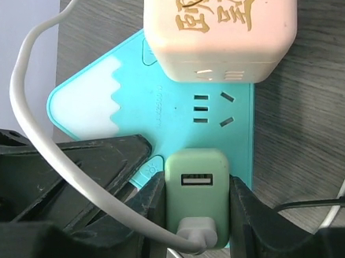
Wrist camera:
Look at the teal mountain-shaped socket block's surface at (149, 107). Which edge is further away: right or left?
The left edge.
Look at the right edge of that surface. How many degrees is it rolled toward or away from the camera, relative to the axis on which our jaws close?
6° toward the camera.
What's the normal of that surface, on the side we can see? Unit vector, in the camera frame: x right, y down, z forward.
[-0.20, -0.05, -0.98]
